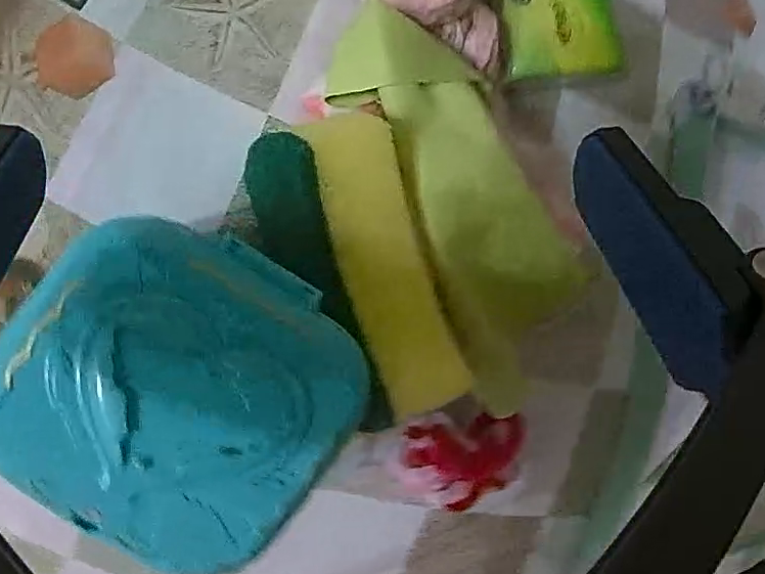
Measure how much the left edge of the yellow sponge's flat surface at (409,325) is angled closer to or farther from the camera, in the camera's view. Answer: 24 degrees closer
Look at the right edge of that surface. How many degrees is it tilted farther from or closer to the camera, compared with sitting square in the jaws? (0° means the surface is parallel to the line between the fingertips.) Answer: 14 degrees farther
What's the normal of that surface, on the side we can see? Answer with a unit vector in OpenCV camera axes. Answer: (0.37, -0.08, -0.93)
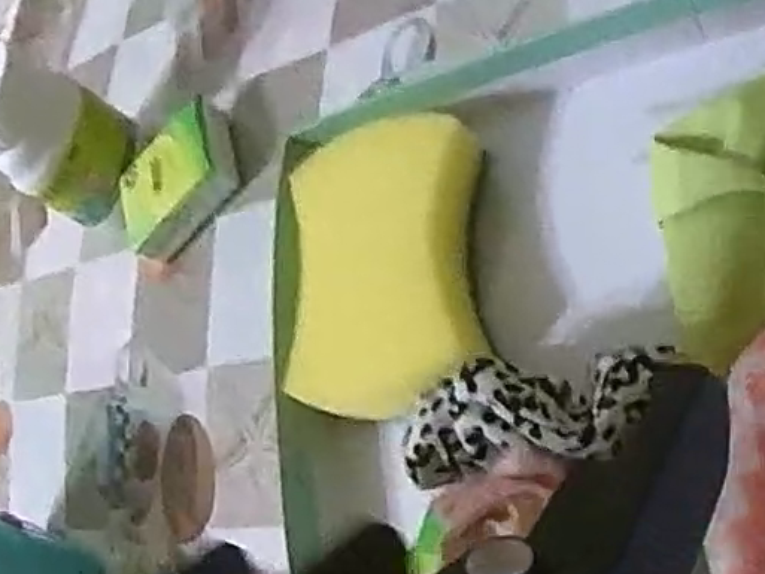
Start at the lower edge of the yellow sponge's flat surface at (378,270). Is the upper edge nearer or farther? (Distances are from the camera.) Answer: Farther
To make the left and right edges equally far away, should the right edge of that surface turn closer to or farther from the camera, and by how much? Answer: Turn it 39 degrees farther from the camera
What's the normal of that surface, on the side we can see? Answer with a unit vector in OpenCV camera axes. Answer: (-0.60, -0.25, -0.75)
